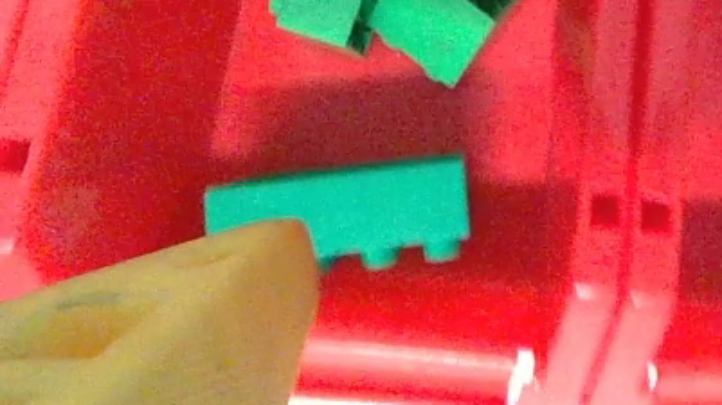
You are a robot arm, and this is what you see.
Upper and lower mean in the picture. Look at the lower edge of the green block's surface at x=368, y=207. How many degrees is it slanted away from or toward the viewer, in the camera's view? 5 deg away.
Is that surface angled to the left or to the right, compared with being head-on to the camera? Left.
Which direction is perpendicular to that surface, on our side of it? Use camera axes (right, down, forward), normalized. x=-0.18, y=0.08, z=-0.98
